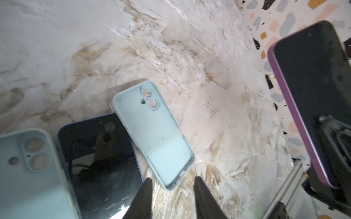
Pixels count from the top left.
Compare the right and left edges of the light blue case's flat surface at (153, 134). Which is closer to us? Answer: left
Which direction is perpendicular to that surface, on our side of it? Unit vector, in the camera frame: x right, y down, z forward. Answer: (0.54, -0.24, -0.81)
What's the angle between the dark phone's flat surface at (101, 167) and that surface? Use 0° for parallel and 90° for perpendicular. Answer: 3°
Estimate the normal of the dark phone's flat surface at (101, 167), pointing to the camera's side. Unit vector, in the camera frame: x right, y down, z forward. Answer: (0.52, -0.19, -0.83)
